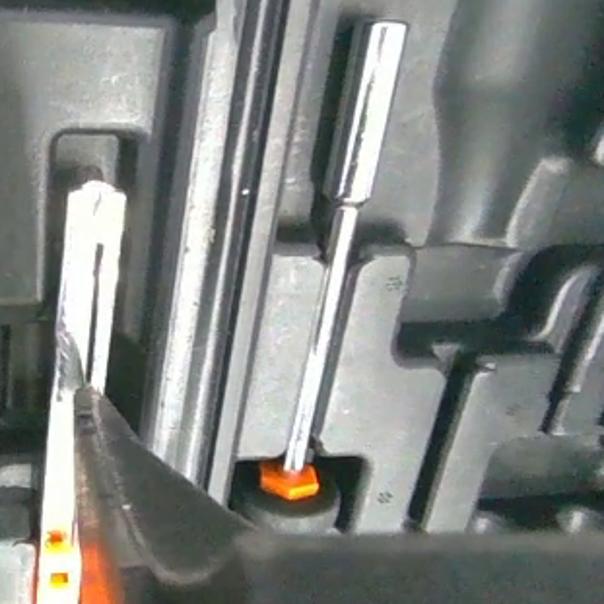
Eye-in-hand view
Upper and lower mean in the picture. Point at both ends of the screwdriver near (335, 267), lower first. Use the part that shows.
(289, 500) and (382, 20)
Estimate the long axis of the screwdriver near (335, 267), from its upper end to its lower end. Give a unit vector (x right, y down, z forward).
(-0.16, 0.92, 0.36)
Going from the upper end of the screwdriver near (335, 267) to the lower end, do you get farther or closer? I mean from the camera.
farther
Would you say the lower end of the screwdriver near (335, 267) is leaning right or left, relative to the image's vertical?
left
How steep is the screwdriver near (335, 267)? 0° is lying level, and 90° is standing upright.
1°
